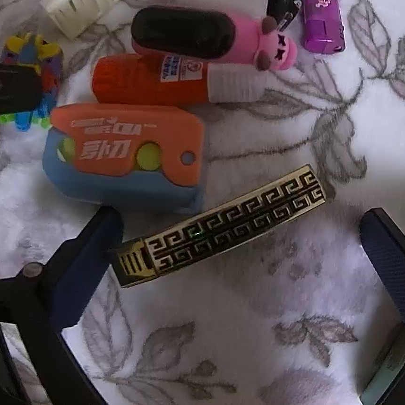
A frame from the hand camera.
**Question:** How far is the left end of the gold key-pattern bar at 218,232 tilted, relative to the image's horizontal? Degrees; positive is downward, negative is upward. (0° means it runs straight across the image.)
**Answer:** 22

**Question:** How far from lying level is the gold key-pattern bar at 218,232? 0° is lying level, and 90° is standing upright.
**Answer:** 0°.

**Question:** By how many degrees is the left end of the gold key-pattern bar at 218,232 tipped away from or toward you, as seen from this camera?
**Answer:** 5° away from me.

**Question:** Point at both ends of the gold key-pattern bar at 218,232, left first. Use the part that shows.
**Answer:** 113,270 and 320,184

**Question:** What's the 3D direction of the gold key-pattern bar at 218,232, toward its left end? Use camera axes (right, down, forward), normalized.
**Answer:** x=-0.92, y=0.39, z=0.09

